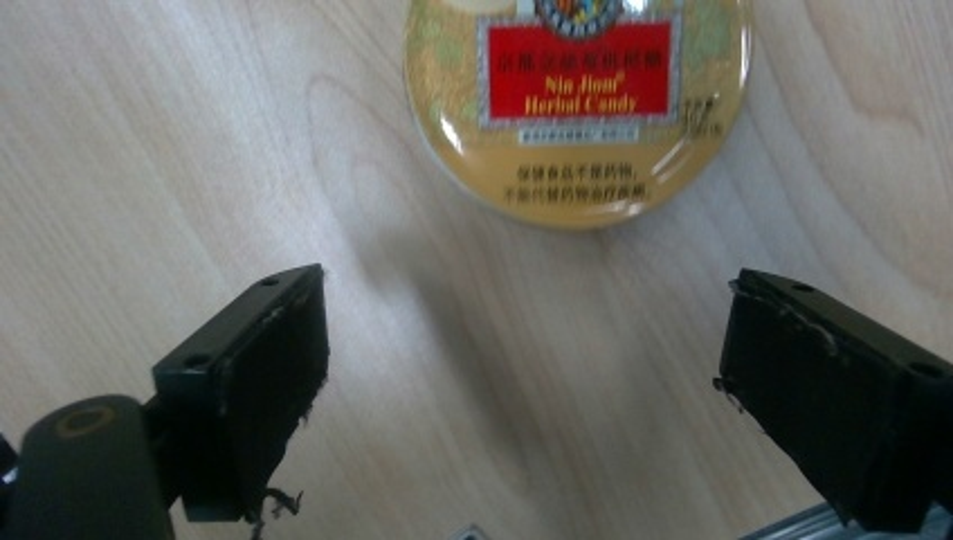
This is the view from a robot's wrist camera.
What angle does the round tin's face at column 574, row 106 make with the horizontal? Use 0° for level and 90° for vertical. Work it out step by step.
Normal (right, down, forward): (0.01, 0.20, -0.98)
Up: (0.02, 0.20, -0.98)
Result: 1°
